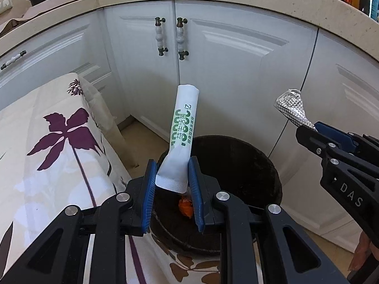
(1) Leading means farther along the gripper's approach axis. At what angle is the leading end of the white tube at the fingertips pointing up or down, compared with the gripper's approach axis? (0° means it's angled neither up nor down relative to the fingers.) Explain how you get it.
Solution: Ends: upper x=189, y=84; lower x=171, y=191
Axis, lower to upper (right, down, forward): [0.13, -0.90, 0.41]
Fingers: [-0.11, -0.38, 0.92]
Result: up by 44°
